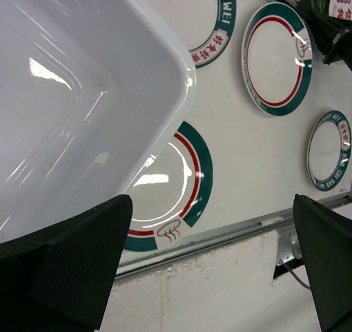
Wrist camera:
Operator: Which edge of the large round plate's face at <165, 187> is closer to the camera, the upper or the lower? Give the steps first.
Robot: Normal (right, down, forward): x=0.48, y=0.15, z=-0.86
Result: Upper
